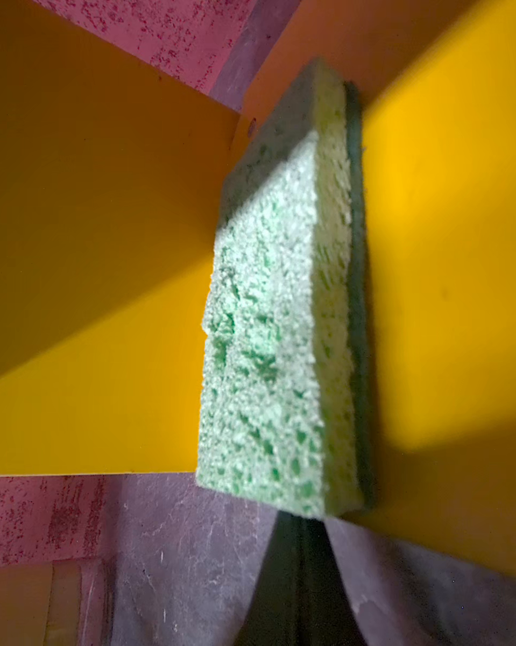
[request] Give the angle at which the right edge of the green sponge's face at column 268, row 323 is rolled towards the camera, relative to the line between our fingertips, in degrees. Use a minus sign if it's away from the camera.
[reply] 56
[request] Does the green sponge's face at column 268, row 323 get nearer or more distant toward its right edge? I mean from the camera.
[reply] nearer
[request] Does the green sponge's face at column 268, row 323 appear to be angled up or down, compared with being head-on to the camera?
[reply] up
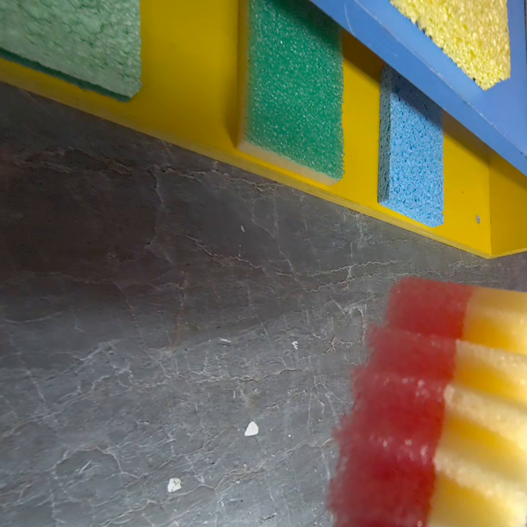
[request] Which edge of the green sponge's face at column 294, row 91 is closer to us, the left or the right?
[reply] left
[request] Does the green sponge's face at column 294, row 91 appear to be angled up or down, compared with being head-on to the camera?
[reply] up
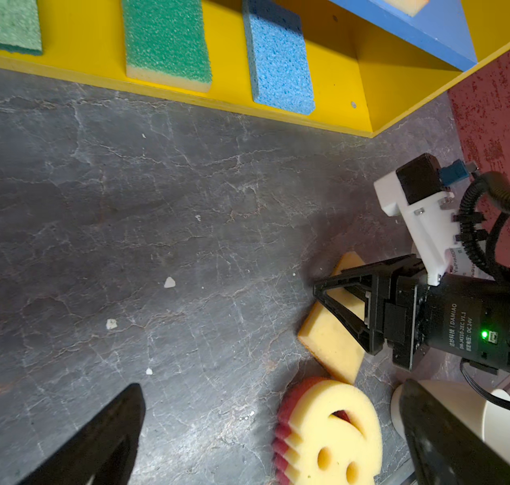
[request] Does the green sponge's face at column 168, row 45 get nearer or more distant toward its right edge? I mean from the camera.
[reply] more distant
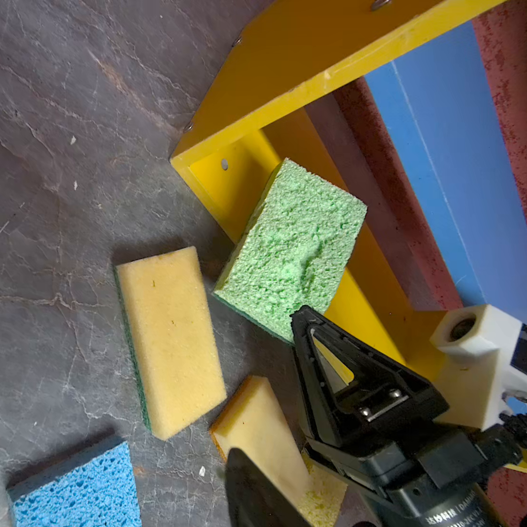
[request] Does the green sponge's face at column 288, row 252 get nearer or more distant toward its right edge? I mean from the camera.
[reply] more distant
